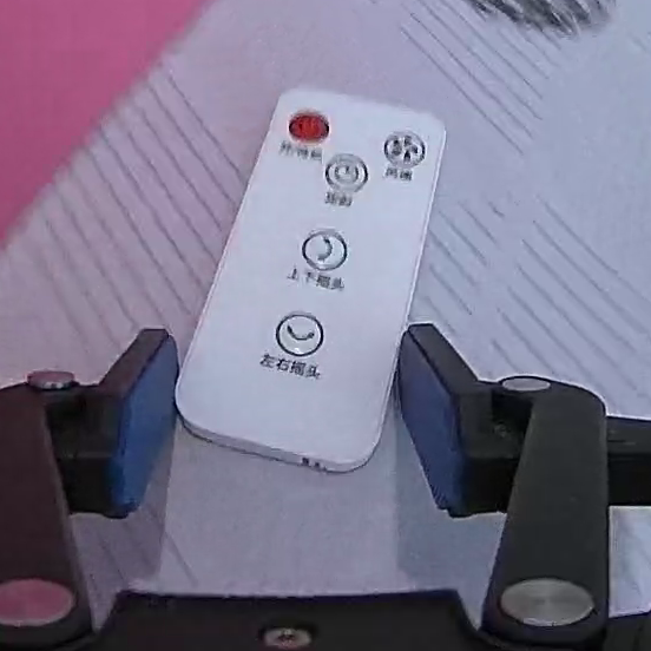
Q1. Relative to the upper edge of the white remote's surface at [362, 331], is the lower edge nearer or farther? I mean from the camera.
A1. Nearer

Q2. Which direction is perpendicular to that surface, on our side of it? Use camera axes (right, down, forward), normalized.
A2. [0.02, -0.46, -0.89]

